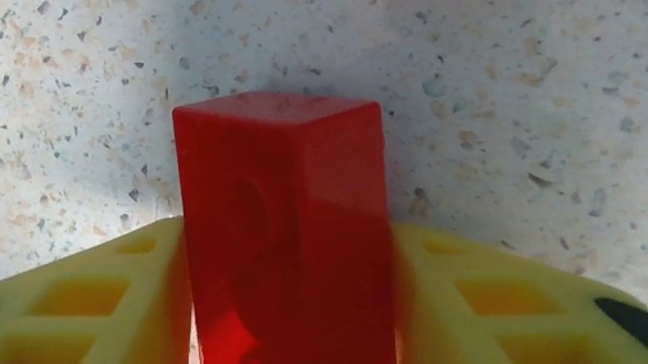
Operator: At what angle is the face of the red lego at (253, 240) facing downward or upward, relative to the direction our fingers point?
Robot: up by 18°
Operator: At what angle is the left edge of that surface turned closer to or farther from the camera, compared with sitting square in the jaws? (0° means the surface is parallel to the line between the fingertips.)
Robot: farther by 32°
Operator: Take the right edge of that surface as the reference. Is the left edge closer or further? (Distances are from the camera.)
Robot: further
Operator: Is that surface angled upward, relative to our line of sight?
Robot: no
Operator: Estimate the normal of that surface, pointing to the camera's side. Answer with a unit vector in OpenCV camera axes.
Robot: (-0.48, 0.33, -0.82)
